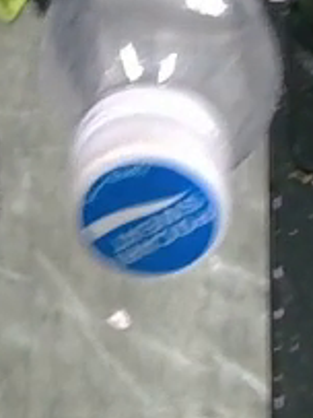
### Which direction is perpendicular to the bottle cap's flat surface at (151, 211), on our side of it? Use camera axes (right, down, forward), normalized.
[-0.05, 0.60, -0.80]

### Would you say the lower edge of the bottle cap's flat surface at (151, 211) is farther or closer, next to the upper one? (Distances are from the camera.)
farther

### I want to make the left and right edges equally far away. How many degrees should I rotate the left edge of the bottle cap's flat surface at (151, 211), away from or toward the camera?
turn it toward the camera by 4 deg

